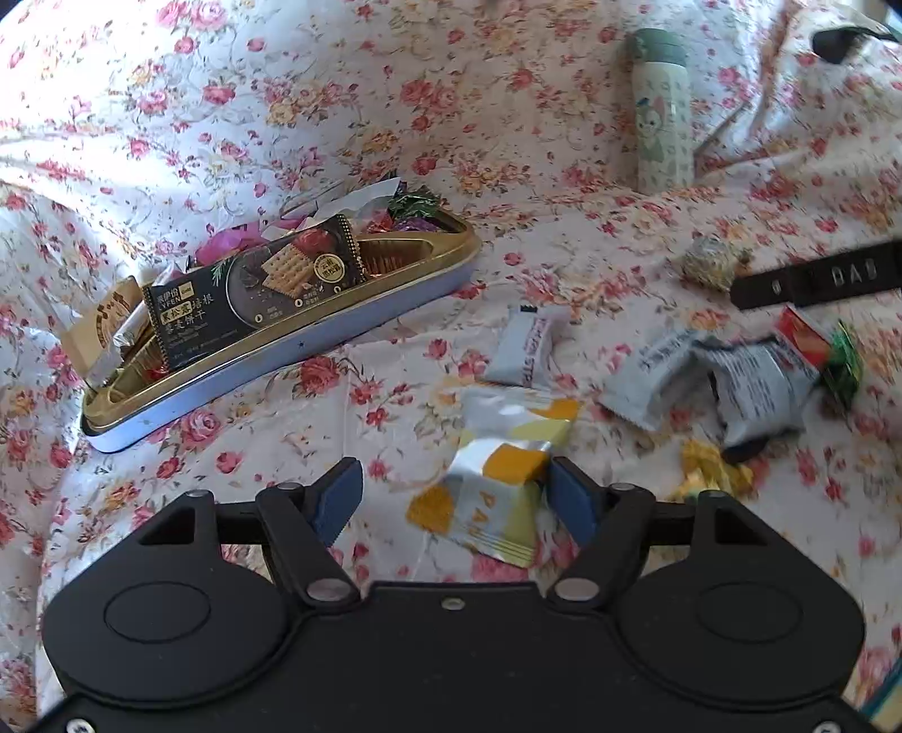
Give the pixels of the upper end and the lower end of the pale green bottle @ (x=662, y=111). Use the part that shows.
(x=650, y=27) and (x=667, y=196)
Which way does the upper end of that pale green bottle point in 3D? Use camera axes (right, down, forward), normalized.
x=-0.13, y=-0.88, z=-0.46
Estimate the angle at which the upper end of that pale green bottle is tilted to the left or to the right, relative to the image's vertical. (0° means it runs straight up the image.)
To the left by 6°.
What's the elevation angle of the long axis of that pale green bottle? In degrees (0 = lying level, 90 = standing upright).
75°.
